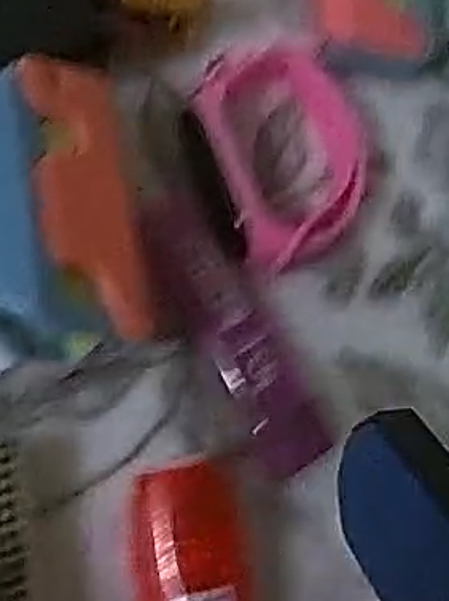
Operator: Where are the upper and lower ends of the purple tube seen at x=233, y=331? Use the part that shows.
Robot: x=150, y=199 and x=312, y=465
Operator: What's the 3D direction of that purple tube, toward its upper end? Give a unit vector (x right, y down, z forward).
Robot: [-0.53, -0.84, 0.10]
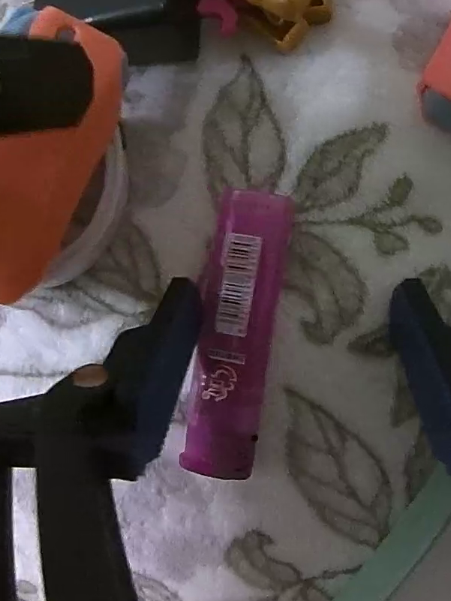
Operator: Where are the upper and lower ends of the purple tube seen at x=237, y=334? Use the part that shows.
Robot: x=258, y=188 and x=218, y=479
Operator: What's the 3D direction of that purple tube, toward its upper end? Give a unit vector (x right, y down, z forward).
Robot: [0.15, -0.99, -0.02]
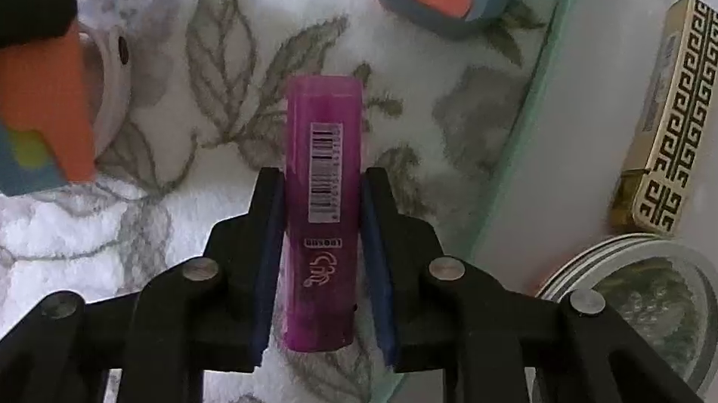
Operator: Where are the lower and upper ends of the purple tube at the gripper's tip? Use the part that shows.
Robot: x=315, y=352 and x=331, y=76
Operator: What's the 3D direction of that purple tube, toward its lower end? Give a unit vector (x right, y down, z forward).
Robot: [-0.05, 0.98, 0.19]
